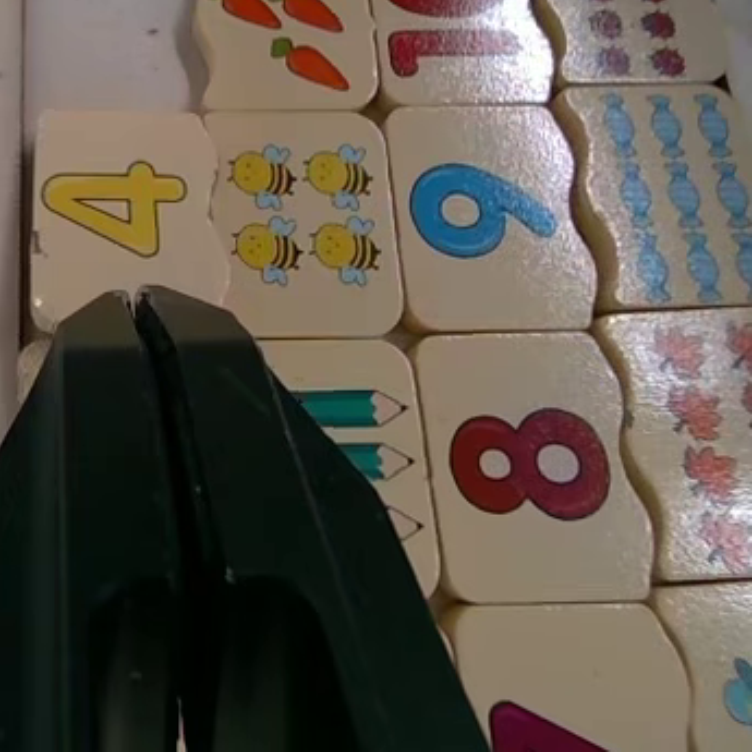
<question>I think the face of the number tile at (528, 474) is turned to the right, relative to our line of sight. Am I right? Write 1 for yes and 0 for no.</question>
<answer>1</answer>
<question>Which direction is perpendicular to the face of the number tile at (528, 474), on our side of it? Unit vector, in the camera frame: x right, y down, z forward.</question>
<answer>[0.32, -0.17, -0.93]</answer>
